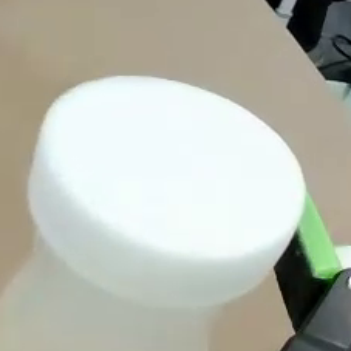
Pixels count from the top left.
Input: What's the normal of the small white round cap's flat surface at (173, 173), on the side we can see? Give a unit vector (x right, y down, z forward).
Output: [0.30, -0.71, -0.64]
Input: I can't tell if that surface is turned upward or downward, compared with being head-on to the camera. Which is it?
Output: Up.
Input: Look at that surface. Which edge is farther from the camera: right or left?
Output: Right.
